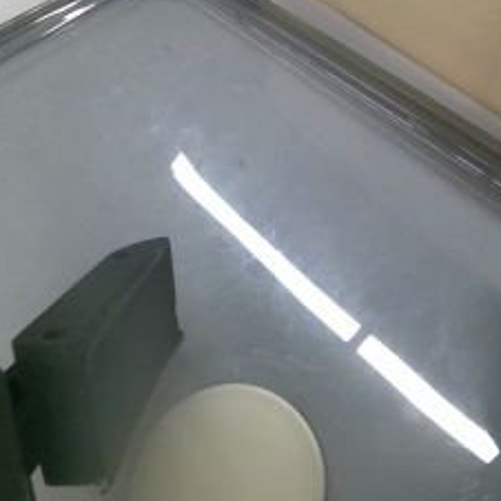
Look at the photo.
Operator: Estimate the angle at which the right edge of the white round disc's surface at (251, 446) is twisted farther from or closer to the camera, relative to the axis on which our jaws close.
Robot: closer to the camera by 2°
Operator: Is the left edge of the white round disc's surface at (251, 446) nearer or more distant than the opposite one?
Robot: more distant
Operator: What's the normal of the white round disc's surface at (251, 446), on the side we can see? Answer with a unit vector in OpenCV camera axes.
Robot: [-0.15, -0.44, -0.88]
